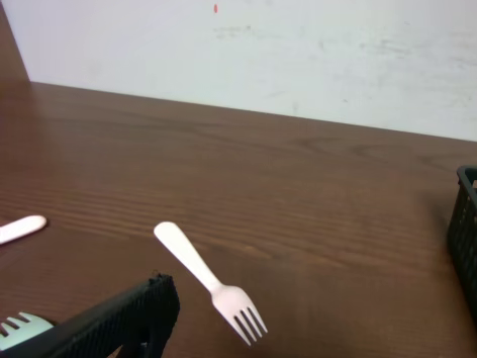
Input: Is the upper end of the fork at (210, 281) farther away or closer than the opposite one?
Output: Farther away.
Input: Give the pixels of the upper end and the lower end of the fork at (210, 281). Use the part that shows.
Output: (159, 224) and (262, 336)
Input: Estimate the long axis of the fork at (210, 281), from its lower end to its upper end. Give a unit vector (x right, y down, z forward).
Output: [-0.57, -0.42, 0.70]
